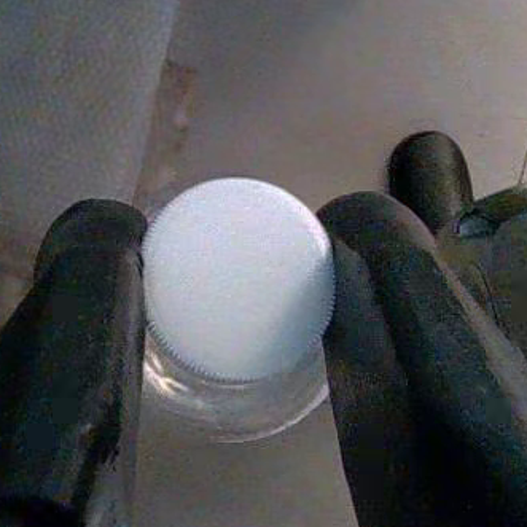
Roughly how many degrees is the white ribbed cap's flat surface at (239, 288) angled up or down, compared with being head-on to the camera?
3° down.
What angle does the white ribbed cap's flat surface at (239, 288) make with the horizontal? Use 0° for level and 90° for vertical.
18°.
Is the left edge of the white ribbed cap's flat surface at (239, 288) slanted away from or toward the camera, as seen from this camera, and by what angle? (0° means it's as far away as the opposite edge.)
7° toward.
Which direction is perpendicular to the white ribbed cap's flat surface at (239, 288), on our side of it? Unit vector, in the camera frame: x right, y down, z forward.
[0.16, 0.01, -0.99]
